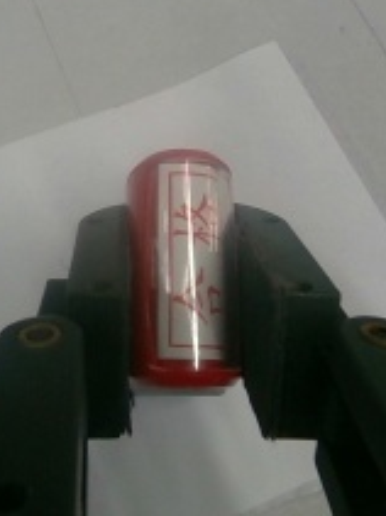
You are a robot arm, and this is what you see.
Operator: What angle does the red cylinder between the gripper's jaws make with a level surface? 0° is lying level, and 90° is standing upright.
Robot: 3 deg
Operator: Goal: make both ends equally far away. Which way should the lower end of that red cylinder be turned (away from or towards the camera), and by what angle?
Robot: Turn it away from the camera by 17 deg
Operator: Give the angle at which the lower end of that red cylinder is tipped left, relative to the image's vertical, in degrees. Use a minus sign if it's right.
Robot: 0
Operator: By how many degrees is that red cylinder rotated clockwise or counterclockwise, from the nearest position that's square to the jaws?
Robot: Clockwise by 2 deg
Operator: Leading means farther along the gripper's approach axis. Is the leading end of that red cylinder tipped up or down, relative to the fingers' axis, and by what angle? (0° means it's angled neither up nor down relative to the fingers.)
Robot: Up by 51 deg
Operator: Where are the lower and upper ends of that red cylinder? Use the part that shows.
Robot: (x=181, y=387) and (x=179, y=151)
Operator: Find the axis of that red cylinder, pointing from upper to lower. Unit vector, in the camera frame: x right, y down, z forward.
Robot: (0.01, 0.96, -0.29)
